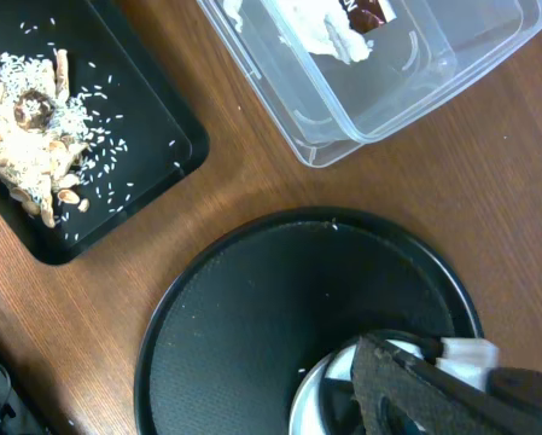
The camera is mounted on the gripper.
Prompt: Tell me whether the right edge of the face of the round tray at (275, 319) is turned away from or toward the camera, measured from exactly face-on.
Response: away from the camera

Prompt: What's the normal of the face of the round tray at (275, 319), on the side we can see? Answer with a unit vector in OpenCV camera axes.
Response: (0.32, 0.06, -0.94)

